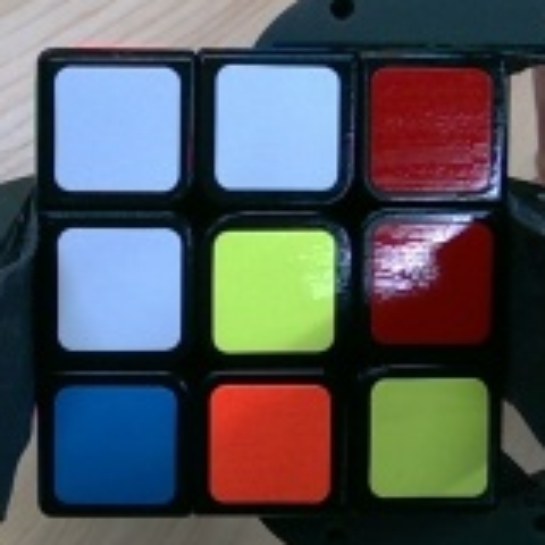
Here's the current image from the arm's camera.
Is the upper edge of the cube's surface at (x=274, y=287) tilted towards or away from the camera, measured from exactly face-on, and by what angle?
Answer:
5° towards
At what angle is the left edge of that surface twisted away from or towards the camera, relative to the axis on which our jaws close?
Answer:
4° away
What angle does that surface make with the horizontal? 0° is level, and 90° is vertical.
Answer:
36°
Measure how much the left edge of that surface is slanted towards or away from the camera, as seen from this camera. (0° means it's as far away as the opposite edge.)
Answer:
3° towards
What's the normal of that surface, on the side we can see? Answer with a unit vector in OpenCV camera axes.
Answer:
x=0.04, y=0.07, z=-1.00
